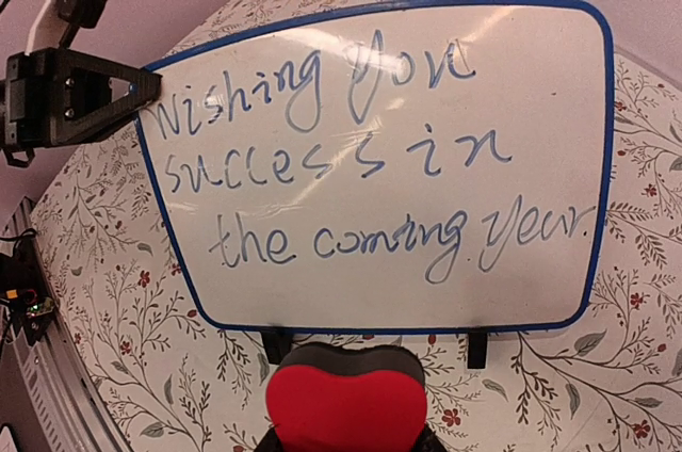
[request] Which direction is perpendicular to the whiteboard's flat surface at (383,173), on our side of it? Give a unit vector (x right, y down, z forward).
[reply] (-0.19, 0.41, -0.89)
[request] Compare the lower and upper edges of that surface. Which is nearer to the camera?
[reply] upper
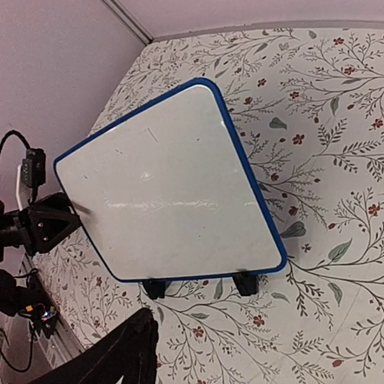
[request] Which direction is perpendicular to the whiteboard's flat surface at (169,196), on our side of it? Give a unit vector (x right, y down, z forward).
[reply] (-0.48, 0.41, -0.77)
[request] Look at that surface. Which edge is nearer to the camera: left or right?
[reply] right
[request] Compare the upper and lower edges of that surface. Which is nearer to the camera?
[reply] upper
